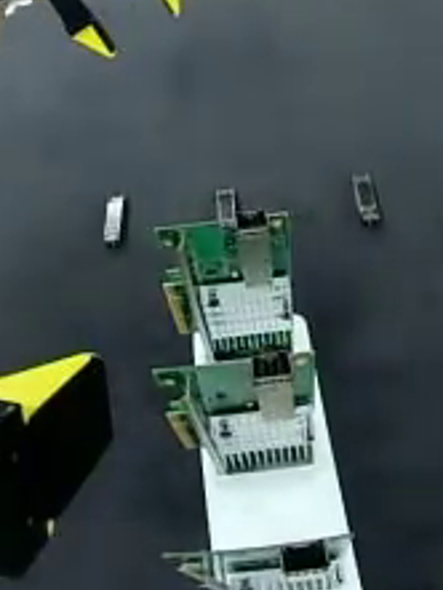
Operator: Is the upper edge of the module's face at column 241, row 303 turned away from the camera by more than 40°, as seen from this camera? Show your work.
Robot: Normal (right, down, forward): (0.01, 0.79, -0.62)
Result: no
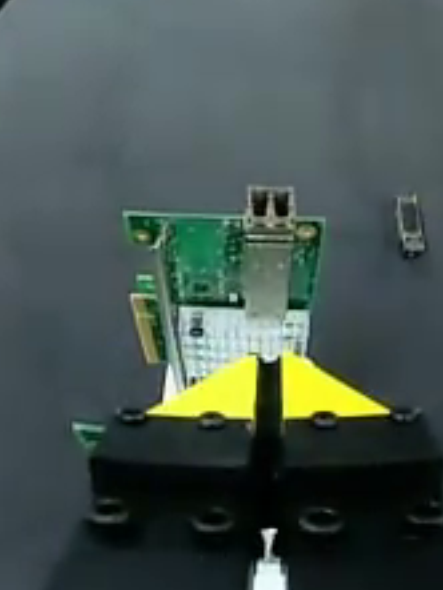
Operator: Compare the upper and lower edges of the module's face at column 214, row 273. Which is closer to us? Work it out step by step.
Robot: Normal (right, down, forward): (-0.34, 0.61, -0.72)
Result: the upper edge
